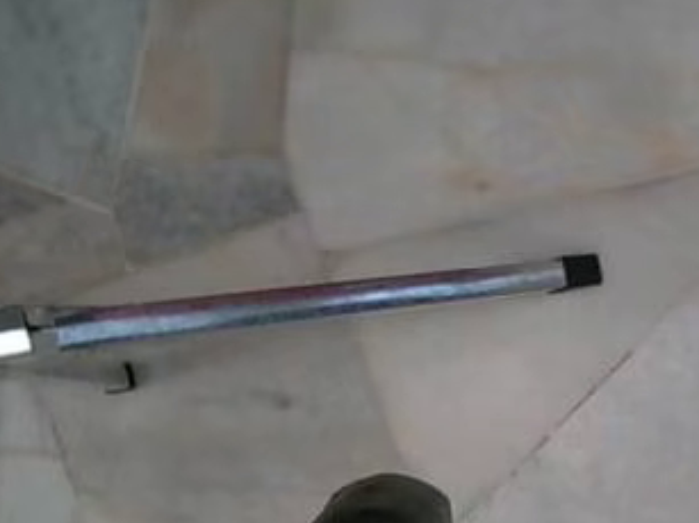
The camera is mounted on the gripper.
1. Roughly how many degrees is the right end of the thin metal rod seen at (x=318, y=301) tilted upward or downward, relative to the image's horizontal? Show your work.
Ends: right (x=567, y=274); left (x=38, y=333)
Result: upward by 6°
